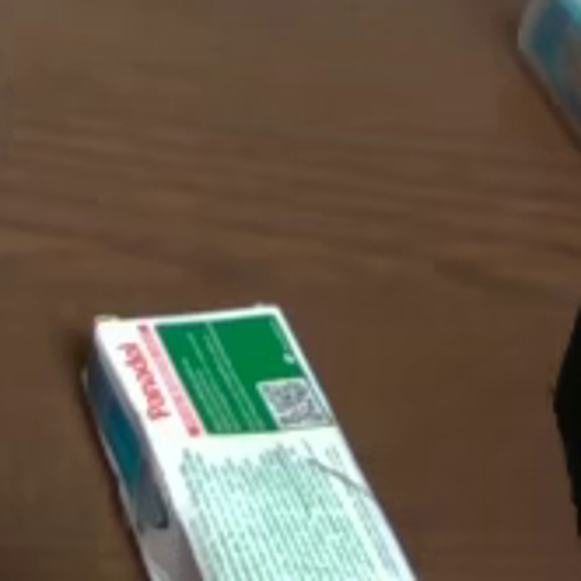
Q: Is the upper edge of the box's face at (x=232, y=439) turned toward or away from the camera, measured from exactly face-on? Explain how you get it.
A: Normal (right, down, forward): x=0.25, y=-0.70, z=-0.67
Result: away
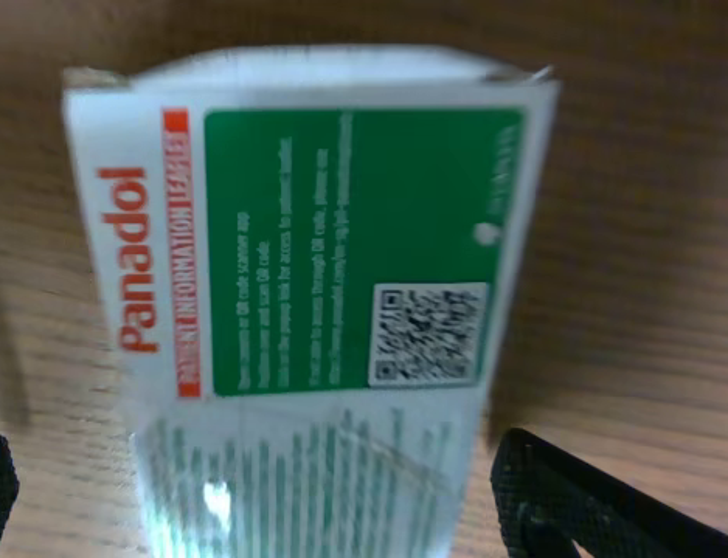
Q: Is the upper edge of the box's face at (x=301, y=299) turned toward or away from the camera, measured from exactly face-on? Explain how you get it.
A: Normal (right, down, forward): x=0.21, y=0.32, z=-0.92
Result: toward
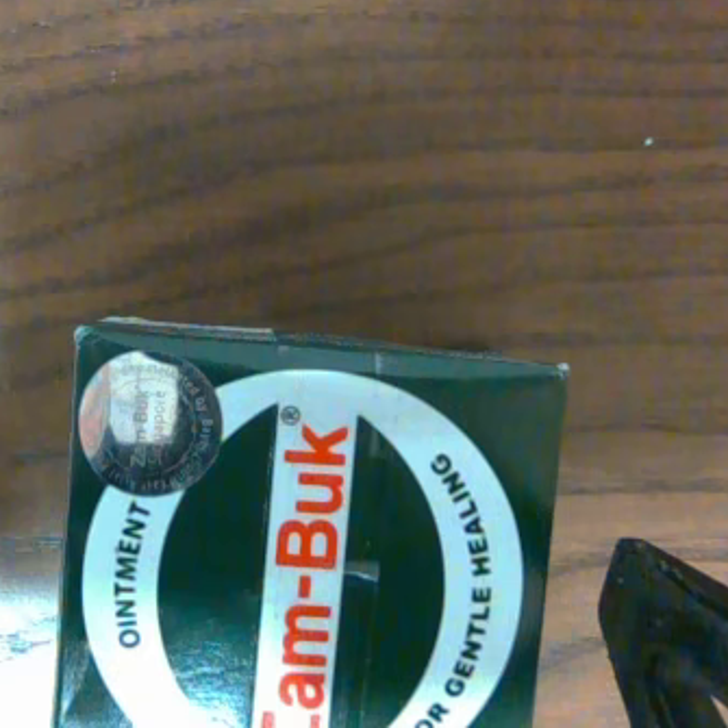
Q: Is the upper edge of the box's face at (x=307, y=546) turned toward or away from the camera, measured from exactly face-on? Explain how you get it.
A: Normal (right, down, forward): x=0.18, y=0.10, z=-0.98
Result: toward
